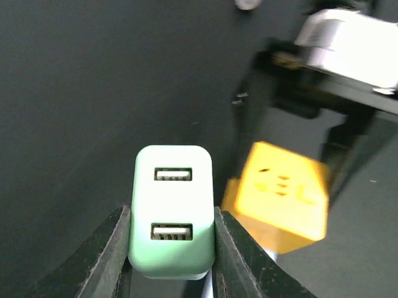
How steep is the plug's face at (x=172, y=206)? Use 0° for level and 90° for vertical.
7°
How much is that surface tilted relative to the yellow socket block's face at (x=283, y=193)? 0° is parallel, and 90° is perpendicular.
7°
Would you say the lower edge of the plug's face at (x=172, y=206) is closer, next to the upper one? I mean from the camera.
yes
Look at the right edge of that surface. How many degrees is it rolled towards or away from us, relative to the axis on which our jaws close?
towards us by 1°
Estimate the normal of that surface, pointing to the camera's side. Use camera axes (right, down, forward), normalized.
[0.06, -0.43, -0.90]
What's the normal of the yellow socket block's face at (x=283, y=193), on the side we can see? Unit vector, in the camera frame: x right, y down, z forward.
[0.17, -0.47, -0.86]
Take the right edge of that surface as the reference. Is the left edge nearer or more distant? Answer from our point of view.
nearer
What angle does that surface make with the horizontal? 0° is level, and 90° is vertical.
1°
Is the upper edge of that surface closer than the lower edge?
no
